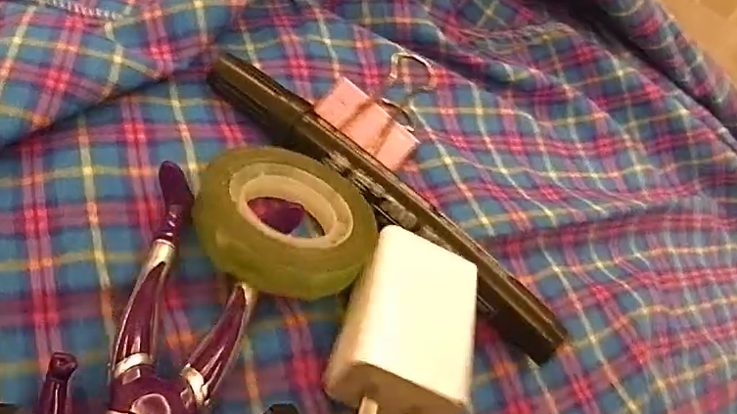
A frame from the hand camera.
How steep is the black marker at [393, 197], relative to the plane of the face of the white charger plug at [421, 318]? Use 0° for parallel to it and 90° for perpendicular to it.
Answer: 4 degrees.
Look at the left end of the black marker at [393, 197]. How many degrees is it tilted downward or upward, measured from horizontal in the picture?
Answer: Upward by 39 degrees.
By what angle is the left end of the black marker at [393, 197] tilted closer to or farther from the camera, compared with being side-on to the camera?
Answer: Farther from the camera by 6 degrees.
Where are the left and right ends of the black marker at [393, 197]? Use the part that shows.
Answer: [212, 64] and [561, 345]
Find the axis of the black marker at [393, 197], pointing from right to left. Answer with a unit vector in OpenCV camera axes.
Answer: x=-0.78, y=-0.61, z=0.12
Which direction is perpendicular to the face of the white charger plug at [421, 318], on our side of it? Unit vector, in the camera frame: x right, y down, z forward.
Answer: x=0.46, y=-0.59, z=-0.66
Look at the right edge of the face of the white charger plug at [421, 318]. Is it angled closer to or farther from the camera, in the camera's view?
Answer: Farther from the camera.
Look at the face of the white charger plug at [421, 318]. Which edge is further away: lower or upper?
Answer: The upper edge.
